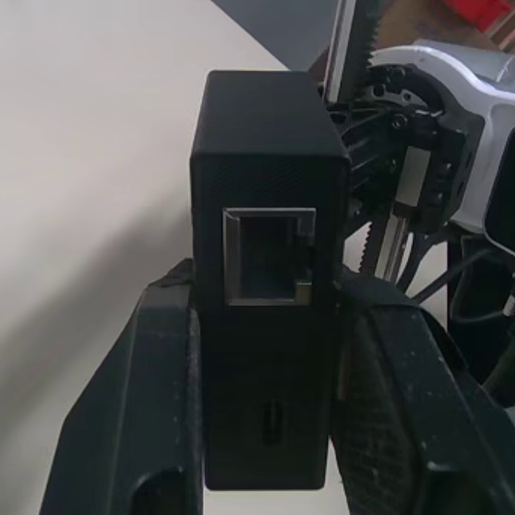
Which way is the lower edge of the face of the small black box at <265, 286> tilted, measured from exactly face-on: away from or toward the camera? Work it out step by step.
Normal (right, down, forward): (0.00, 0.34, -0.94)
Result: away
